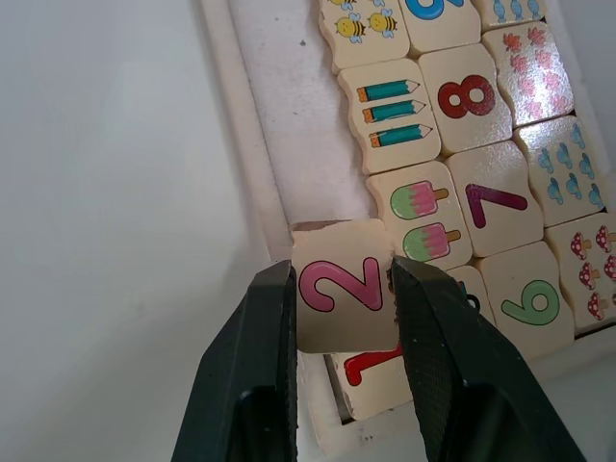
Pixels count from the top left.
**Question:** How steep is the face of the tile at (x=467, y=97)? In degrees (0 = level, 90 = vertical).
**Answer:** 3 degrees

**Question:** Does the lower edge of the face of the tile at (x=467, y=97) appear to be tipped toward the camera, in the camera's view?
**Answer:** Yes

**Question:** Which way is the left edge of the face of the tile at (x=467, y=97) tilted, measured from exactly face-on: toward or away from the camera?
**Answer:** Toward

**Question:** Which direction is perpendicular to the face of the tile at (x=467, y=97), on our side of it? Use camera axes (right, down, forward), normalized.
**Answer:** x=0.14, y=-0.09, z=-0.99

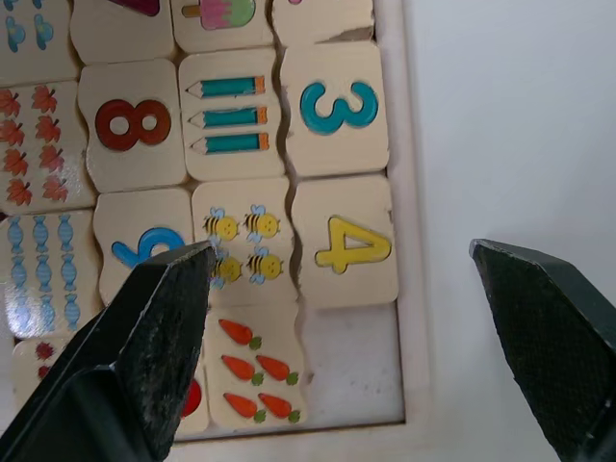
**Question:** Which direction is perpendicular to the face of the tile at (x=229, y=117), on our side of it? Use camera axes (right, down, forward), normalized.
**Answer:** x=-0.02, y=0.06, z=-1.00

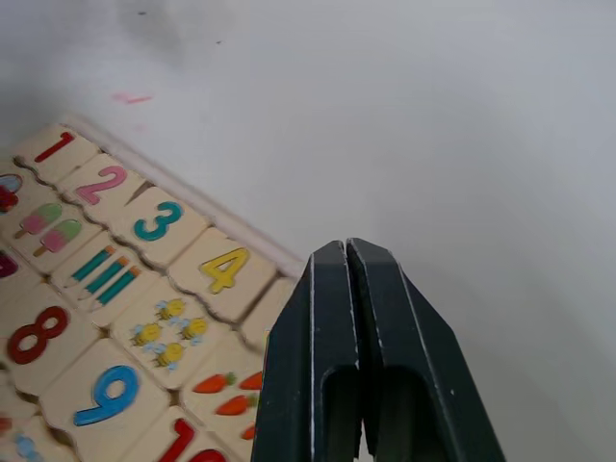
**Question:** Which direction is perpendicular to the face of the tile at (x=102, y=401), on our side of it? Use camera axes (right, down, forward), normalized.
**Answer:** x=-0.01, y=-0.53, z=-0.85

